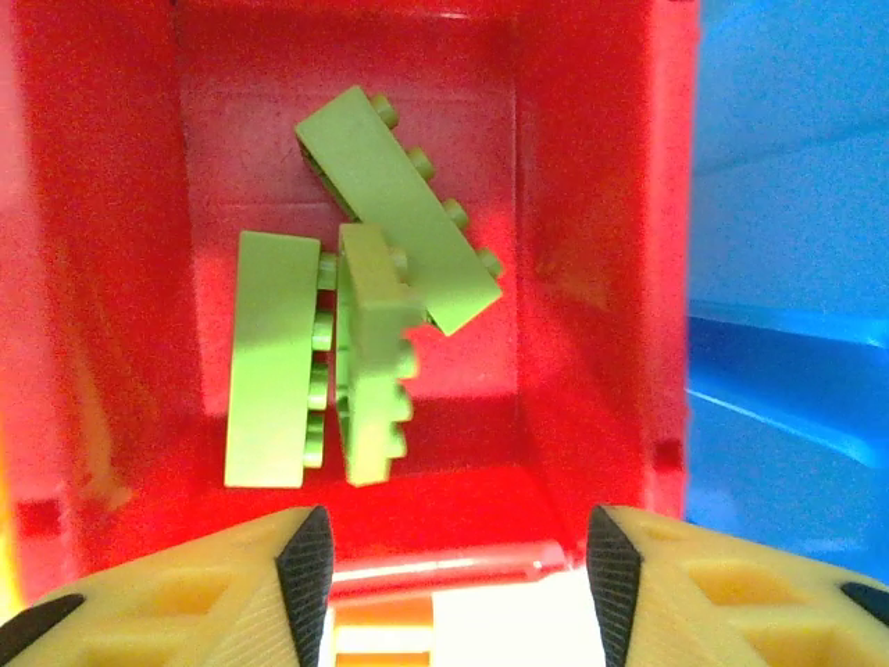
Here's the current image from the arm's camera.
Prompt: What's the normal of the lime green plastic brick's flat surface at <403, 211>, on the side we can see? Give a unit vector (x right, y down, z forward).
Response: x=0.17, y=0.11, z=-0.98

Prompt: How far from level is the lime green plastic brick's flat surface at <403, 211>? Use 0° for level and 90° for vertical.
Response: 2°.

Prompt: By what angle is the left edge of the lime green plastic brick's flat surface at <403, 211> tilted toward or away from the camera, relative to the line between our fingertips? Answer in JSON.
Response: {"direction": "toward", "degrees": 11}

